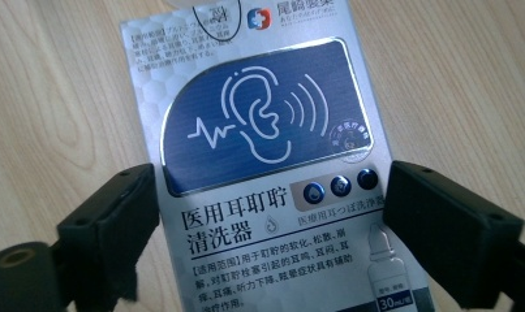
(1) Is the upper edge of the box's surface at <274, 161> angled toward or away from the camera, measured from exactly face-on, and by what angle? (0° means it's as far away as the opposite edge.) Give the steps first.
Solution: Normal (right, down, forward): [0.07, -0.06, -1.00]
Result: away by 2°
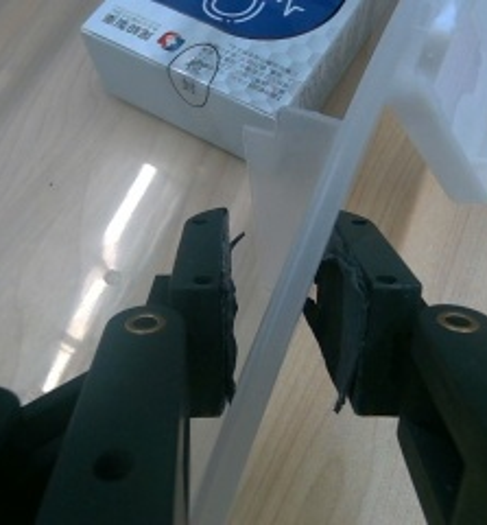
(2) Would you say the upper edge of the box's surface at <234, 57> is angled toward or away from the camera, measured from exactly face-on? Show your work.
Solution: Normal (right, down, forward): [-0.03, -0.34, -0.94]
Result: away
